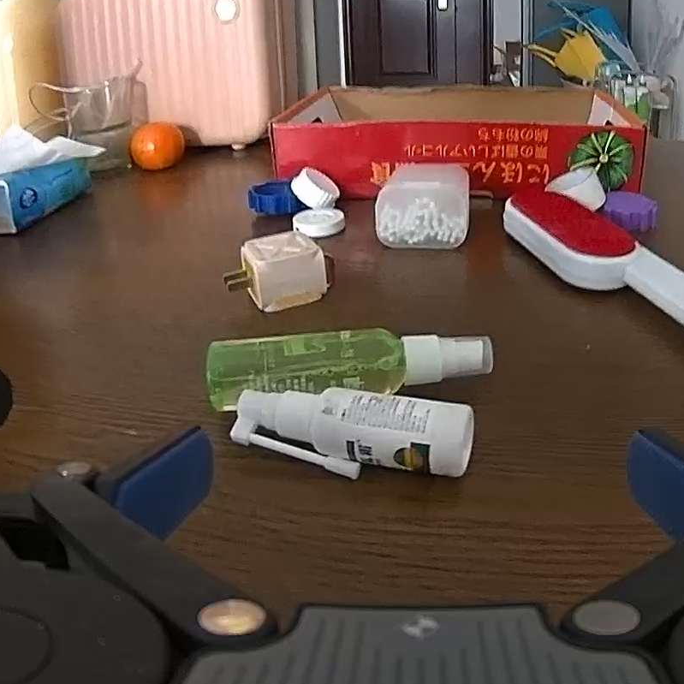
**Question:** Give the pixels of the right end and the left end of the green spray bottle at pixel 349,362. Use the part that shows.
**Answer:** 492,358 and 206,364

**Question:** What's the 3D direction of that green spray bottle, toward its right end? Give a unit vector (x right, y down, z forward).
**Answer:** (1.00, -0.02, 0.03)

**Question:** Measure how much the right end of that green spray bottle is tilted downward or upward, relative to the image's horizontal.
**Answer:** Upward by 1°.

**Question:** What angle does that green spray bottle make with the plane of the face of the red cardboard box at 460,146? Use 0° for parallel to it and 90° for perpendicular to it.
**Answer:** 12°.

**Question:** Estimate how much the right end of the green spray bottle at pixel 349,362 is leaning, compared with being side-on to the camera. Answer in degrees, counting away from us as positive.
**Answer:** 2

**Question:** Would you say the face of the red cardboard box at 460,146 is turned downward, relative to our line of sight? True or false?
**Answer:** True.

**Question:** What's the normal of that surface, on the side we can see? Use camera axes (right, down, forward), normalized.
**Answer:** (-0.17, 0.54, -0.83)

